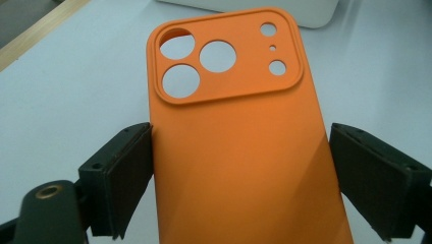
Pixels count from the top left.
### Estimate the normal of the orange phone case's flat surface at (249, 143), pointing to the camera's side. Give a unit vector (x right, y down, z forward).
(-0.05, -0.23, -0.97)

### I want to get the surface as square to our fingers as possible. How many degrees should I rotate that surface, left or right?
turn it right by 3°

